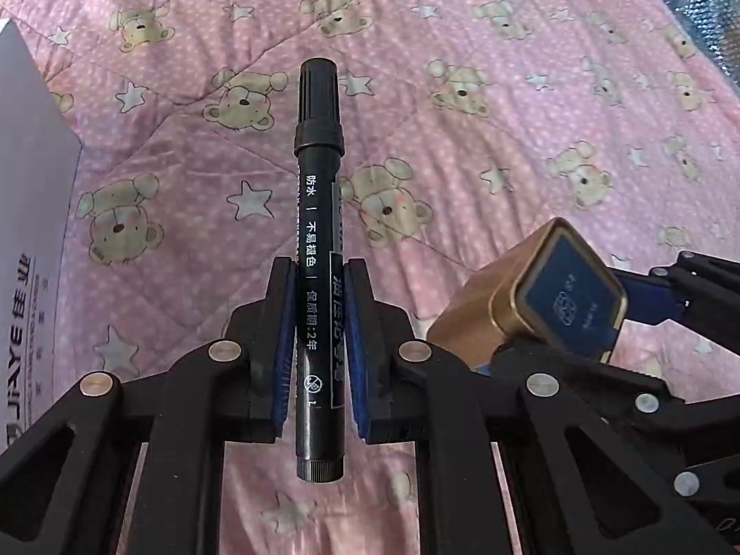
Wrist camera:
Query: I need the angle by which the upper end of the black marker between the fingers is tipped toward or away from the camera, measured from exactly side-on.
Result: Away by 9°.
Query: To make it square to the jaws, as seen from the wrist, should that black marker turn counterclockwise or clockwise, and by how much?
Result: 0°.
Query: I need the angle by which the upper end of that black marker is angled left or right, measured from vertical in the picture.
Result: 0°.
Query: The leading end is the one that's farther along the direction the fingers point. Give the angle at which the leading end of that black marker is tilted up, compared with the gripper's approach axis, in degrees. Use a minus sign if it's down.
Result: 52
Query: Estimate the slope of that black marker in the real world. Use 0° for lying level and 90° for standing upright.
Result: 9°.
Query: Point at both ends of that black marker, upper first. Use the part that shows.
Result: (319,58) and (321,482)
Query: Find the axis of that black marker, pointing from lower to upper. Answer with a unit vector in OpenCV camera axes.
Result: [-0.03, -0.99, 0.11]
